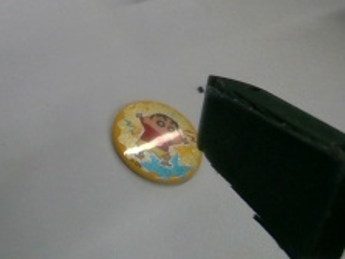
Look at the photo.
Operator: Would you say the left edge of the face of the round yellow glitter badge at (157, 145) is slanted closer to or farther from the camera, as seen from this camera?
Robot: closer
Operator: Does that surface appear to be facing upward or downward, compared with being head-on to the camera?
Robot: up
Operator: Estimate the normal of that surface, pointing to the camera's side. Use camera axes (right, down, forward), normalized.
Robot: x=0.43, y=-0.45, z=-0.79
